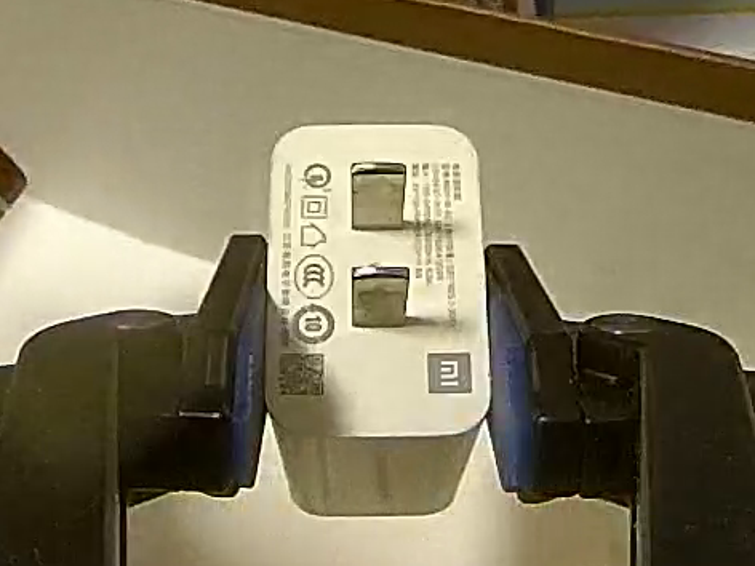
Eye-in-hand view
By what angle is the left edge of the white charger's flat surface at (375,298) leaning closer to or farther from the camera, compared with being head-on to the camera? Farther by 2°.
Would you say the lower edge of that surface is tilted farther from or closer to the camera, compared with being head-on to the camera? Closer.
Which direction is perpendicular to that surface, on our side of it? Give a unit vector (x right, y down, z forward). [-0.02, -0.32, -0.95]
